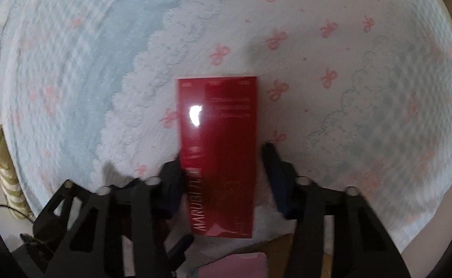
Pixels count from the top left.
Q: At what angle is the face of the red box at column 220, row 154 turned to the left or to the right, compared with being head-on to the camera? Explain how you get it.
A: Normal (right, down, forward): (-0.17, 0.27, -0.95)
Result: 13 degrees to the left
